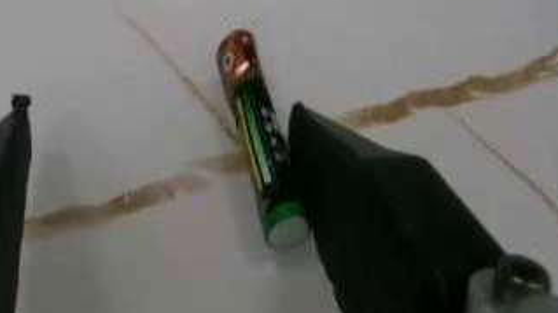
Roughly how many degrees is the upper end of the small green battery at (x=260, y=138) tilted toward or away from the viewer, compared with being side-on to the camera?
Away by 34°
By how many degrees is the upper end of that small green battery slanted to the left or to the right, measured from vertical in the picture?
Left by 16°
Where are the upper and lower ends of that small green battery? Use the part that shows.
(x=230, y=33) and (x=290, y=245)
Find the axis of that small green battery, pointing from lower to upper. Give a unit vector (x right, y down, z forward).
[-0.30, -0.80, 0.52]
